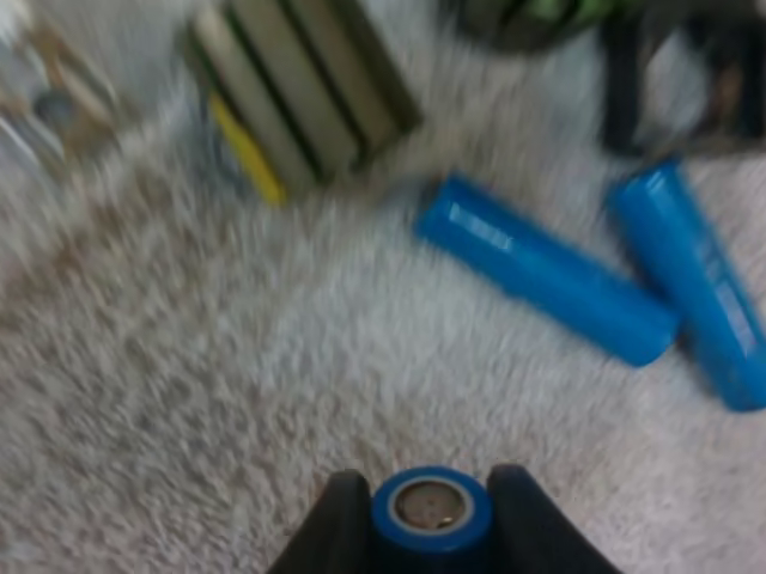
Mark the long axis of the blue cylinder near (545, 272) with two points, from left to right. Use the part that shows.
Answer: (429, 200) and (669, 348)
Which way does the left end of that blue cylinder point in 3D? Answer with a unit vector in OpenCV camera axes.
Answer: [-0.85, -0.51, -0.11]
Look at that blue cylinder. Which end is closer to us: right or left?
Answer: left
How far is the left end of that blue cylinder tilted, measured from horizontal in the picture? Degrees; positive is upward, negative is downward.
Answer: 32
